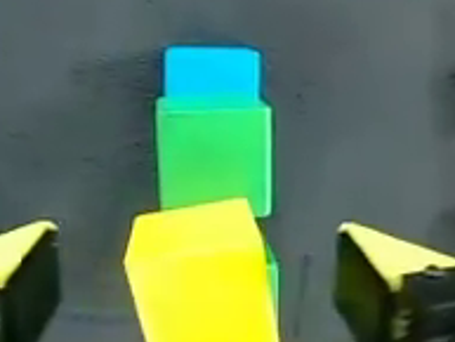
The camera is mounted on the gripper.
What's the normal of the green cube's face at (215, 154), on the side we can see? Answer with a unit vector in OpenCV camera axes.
x=0.10, y=0.25, z=-0.96
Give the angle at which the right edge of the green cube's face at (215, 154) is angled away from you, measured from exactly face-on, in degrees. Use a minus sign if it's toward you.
4
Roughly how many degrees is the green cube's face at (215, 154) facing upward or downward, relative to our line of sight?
13° down
